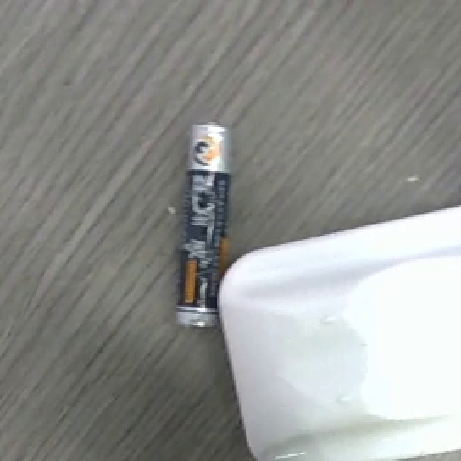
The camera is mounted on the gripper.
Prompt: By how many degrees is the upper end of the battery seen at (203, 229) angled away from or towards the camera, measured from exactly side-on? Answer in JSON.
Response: {"direction": "away", "degrees": 4}

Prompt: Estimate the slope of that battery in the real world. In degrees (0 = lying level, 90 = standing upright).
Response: 0 degrees.

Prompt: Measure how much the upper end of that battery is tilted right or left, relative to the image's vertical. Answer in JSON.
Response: {"direction": "right", "degrees": 5}

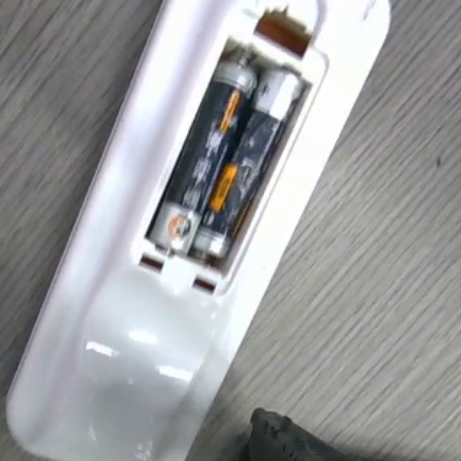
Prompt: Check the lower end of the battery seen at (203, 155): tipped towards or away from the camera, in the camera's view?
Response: Towards.

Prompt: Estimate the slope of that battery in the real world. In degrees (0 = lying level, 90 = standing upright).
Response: 2 degrees.

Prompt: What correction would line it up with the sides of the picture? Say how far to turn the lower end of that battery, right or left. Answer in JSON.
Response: {"turn": "right", "degrees": 23}

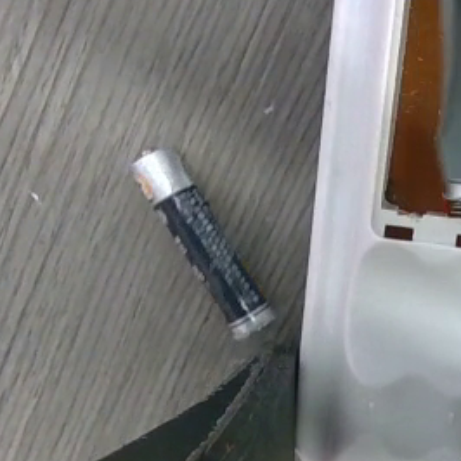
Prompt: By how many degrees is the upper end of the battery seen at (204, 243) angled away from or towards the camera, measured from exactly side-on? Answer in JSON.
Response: {"direction": "away", "degrees": 2}

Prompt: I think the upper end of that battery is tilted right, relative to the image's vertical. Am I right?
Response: No.

